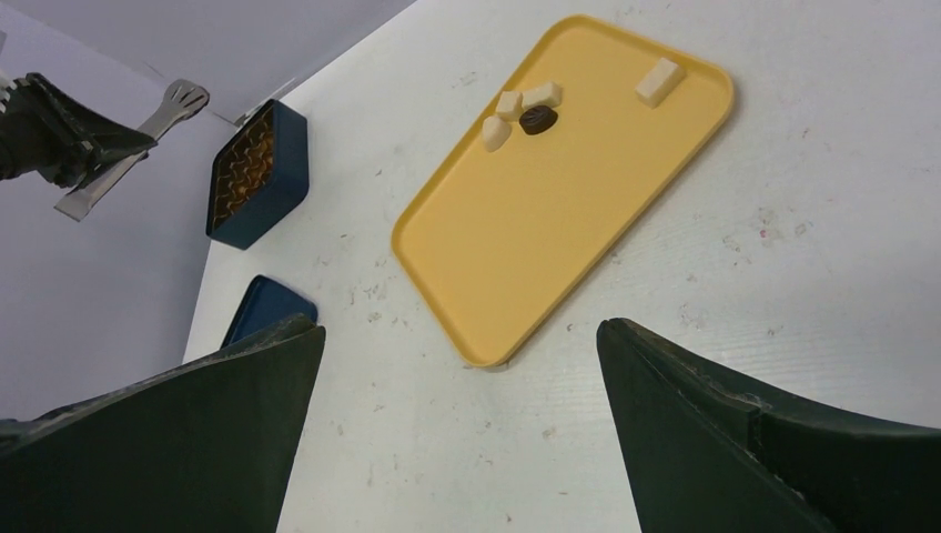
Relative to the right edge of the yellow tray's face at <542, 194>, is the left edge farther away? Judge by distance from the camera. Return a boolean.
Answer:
True
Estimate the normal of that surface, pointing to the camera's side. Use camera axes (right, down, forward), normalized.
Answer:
(-0.61, -0.31, -0.73)
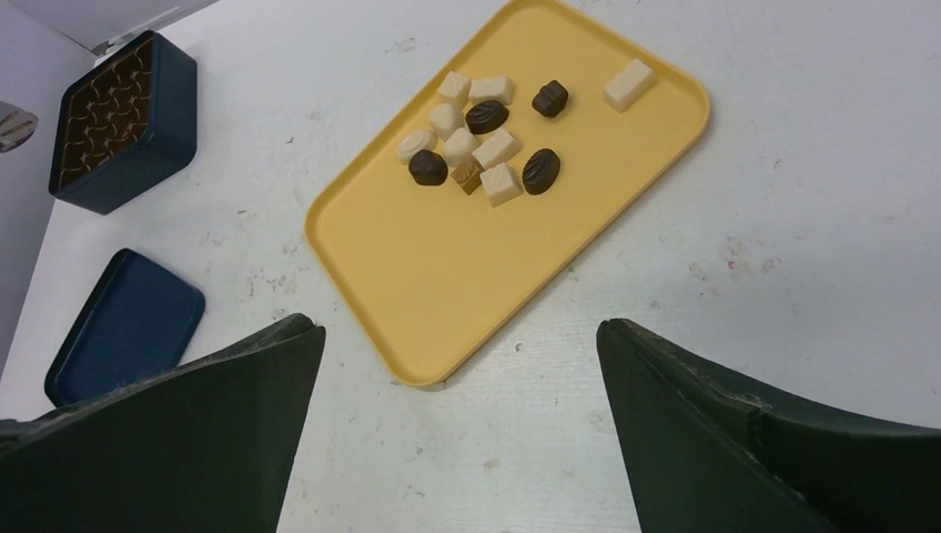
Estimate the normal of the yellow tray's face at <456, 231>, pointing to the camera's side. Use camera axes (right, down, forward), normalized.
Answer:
(-0.40, -0.29, -0.87)
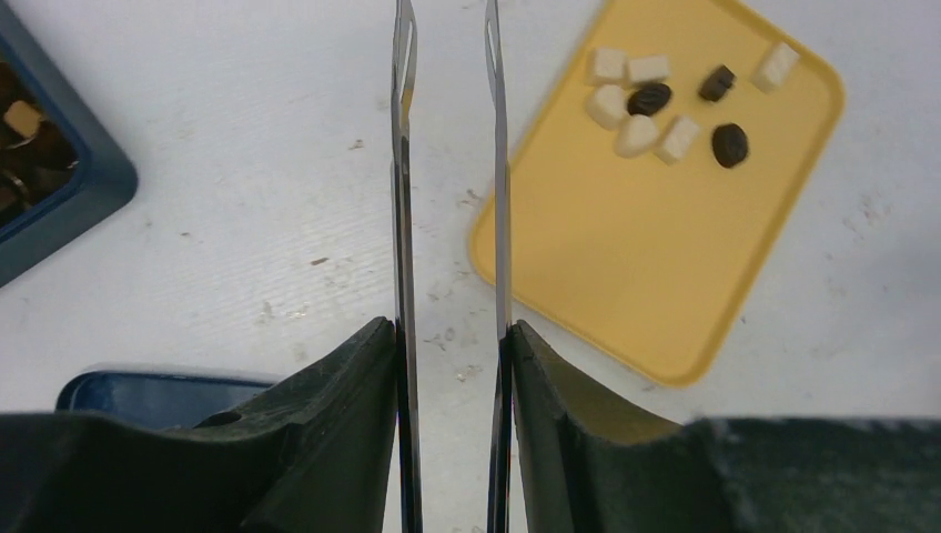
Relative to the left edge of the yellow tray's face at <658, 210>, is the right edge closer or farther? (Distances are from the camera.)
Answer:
Farther
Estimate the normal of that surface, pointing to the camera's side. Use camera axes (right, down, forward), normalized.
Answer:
(0.13, -0.03, -0.99)
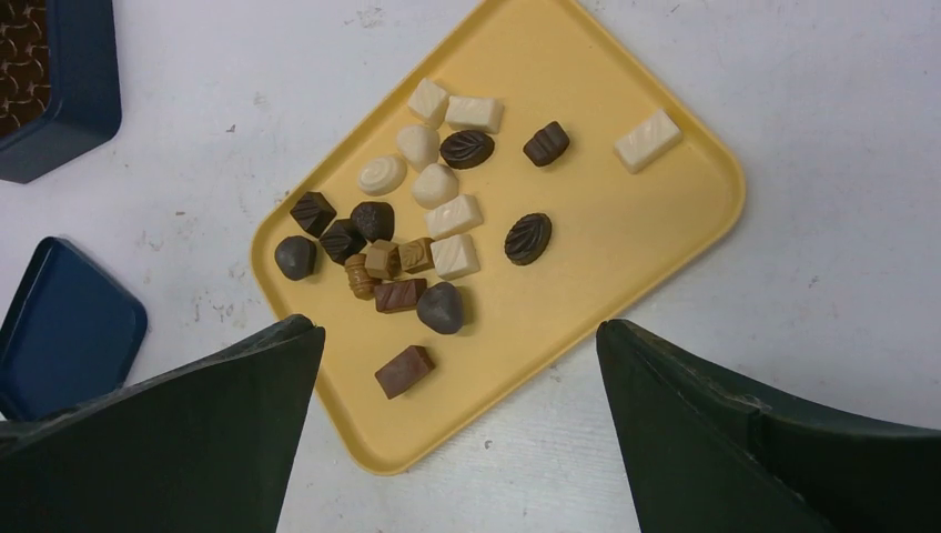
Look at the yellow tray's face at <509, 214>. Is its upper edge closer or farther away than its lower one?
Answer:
Farther away
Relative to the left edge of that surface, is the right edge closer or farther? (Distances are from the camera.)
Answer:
Closer
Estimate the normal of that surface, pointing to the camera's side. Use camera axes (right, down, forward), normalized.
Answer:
(-0.37, -0.09, -0.93)
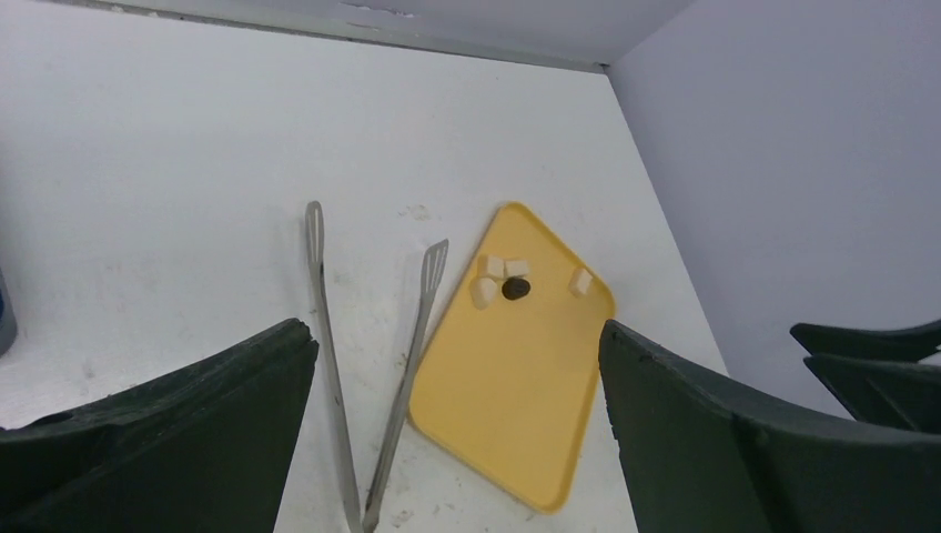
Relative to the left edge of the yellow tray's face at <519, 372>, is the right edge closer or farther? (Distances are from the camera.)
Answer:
Farther
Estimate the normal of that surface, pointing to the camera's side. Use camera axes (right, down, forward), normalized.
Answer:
(0.59, -0.30, -0.75)
